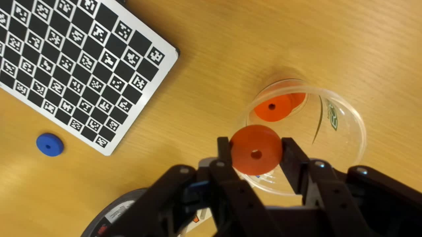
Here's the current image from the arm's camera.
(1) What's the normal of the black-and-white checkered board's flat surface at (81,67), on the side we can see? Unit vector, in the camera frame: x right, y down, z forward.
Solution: (-0.20, 0.51, -0.83)
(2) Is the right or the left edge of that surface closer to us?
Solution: Right.
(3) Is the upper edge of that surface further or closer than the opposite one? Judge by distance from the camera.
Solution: Closer.
